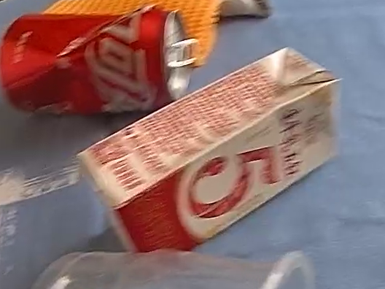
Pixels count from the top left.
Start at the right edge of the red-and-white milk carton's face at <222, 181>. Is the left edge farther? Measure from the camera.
no
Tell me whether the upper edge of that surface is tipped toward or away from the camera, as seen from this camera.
toward
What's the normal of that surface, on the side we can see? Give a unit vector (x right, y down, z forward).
(0.54, 0.49, -0.68)
